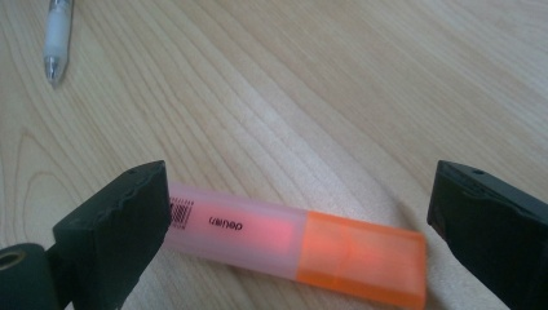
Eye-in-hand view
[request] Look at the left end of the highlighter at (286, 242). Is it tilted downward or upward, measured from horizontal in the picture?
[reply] Up
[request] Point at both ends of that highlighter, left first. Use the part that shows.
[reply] (159, 212) and (427, 275)
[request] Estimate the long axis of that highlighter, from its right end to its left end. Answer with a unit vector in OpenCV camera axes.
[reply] [-0.97, -0.17, 0.19]
